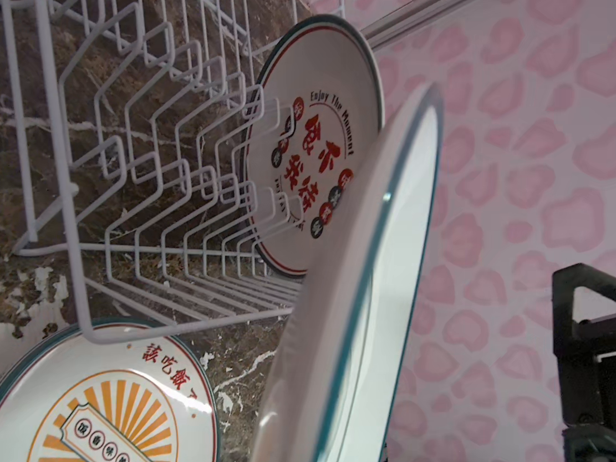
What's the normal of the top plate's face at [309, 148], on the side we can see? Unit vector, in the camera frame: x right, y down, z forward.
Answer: x=-0.77, y=0.01, z=-0.64
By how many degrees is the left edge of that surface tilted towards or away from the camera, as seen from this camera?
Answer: 51° away from the camera
